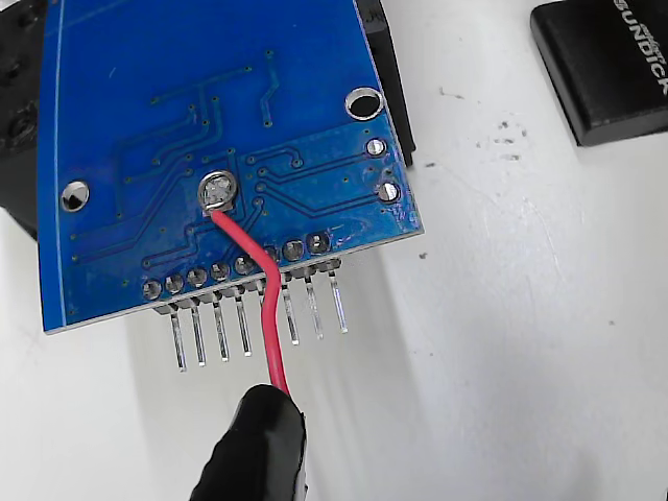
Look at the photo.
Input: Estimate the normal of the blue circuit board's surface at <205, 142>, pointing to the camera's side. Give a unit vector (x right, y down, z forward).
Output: [-0.19, -0.35, -0.92]
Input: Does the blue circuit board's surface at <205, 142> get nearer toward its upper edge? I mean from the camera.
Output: no
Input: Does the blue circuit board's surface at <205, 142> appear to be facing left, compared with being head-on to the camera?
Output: yes
